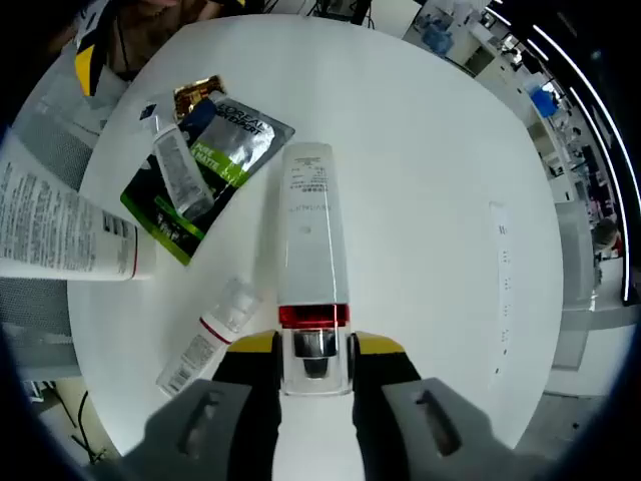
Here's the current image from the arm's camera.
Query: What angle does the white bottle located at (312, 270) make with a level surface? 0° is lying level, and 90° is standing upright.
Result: 11°
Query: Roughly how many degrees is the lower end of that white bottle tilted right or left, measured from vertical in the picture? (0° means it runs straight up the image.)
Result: 3° right
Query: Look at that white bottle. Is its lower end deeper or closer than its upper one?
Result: closer
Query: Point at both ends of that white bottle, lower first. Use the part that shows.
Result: (319, 396) and (308, 143)
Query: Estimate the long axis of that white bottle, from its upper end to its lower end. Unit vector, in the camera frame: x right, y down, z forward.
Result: (0.05, 0.93, -0.37)
